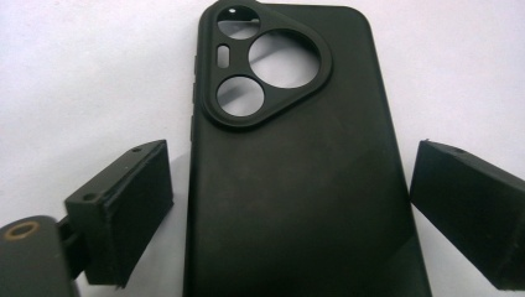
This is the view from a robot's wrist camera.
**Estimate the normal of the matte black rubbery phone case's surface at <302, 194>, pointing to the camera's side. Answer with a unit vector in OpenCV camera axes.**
[0.05, -0.32, -0.95]

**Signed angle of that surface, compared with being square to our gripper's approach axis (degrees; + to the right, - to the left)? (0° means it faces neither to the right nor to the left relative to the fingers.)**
4

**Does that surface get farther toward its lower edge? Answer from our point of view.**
no

